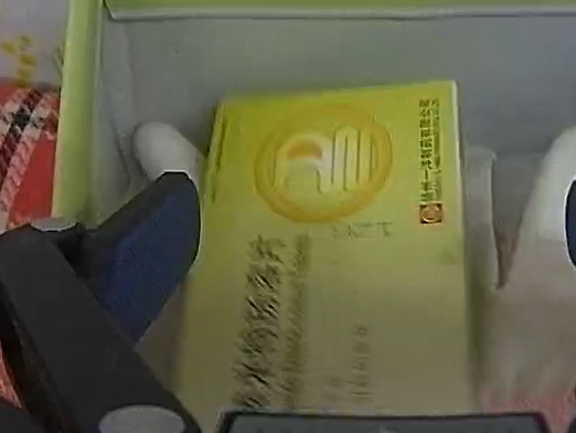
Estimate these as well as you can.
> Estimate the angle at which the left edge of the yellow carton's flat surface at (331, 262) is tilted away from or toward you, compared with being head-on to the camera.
Away by 10°
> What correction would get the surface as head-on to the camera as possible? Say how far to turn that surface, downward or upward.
Turn it down by 27°
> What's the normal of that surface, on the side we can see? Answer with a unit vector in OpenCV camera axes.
[-0.19, -0.50, -0.85]
